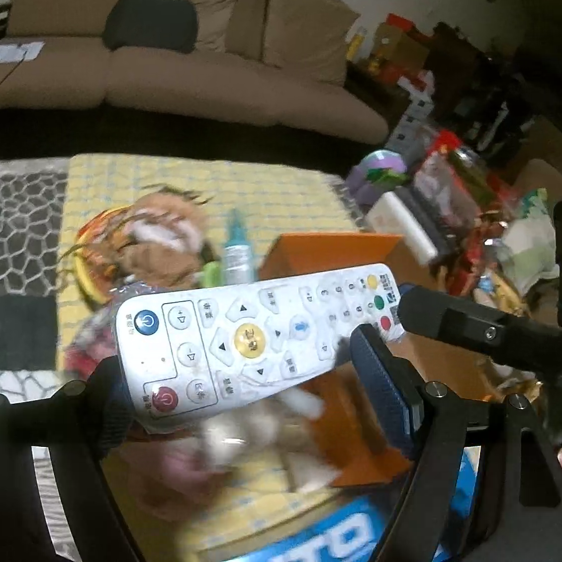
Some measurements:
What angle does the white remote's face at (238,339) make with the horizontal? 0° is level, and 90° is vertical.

19°

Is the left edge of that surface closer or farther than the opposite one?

Closer

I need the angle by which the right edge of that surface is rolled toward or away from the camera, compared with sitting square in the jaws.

Away from the camera by 27°

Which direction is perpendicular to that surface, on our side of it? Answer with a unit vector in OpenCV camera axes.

[0.53, -0.27, -0.80]

